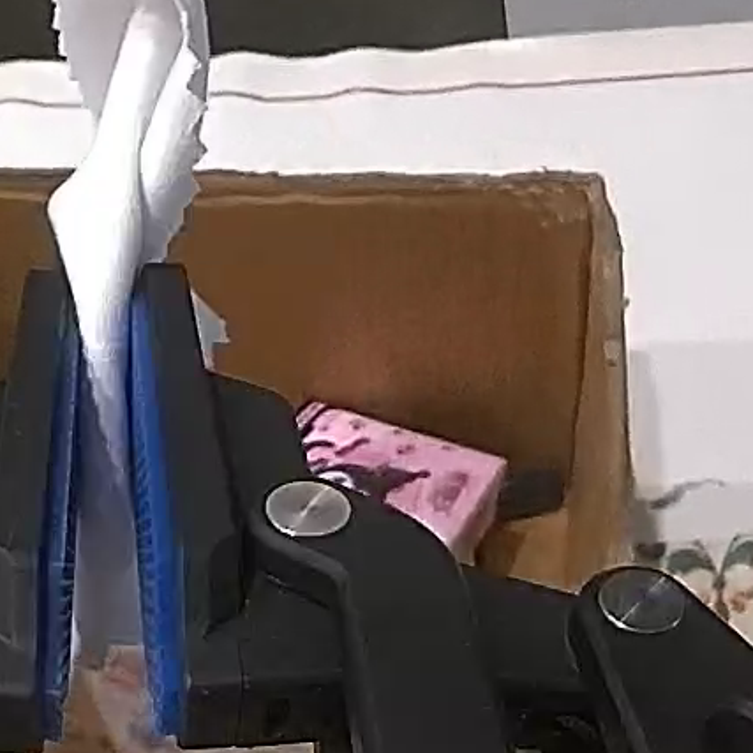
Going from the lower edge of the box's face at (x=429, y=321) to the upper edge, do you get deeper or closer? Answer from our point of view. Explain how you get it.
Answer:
Normal (right, down, forward): x=-0.14, y=0.77, z=-0.63
Result: closer
